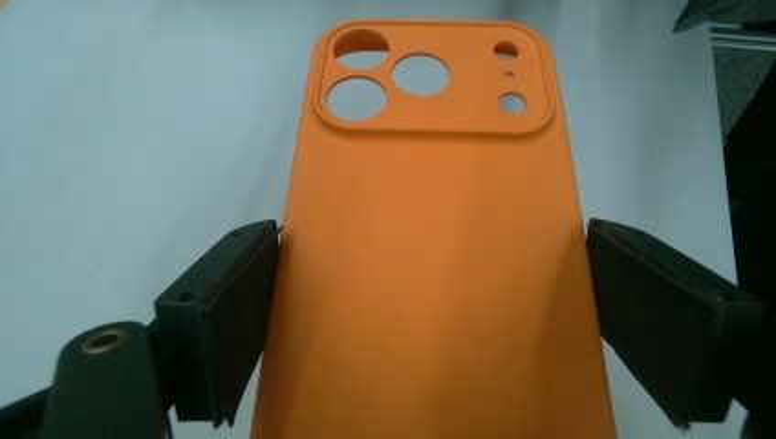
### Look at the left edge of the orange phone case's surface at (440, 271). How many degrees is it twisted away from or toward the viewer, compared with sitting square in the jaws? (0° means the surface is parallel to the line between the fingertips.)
Away by 1 degree

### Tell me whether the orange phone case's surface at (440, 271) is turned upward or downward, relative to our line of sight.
Up

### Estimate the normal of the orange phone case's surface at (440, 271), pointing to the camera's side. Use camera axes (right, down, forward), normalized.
(-0.01, -0.38, -0.93)

